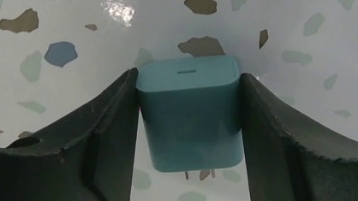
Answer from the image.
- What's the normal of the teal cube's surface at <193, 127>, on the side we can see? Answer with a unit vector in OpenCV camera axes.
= (-0.02, 0.58, -0.81)
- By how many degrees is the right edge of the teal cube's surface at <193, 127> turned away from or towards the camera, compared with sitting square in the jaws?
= Away by 1 degree
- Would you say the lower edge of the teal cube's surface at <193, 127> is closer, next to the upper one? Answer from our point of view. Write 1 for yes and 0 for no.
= 0
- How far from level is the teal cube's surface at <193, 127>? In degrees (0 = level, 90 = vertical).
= 4 degrees
